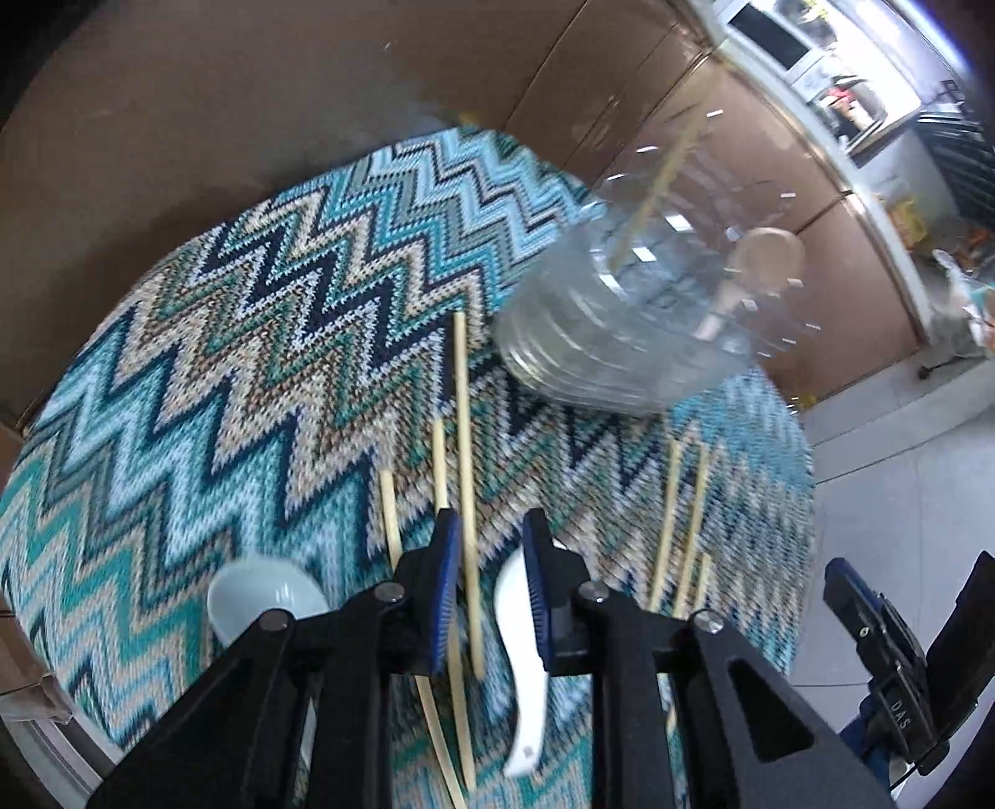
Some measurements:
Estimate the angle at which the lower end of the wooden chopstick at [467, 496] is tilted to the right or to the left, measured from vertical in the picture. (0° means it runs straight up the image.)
3° to the right.
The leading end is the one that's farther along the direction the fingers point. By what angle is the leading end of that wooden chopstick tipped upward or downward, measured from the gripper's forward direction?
55° upward.
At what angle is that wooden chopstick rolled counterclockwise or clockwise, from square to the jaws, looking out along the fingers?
5° counterclockwise.
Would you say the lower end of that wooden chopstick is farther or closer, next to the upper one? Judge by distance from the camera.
Closer.
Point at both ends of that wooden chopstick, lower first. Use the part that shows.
[478, 679] and [459, 311]
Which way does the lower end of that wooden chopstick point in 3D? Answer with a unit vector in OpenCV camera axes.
x=0.07, y=0.93, z=-0.37
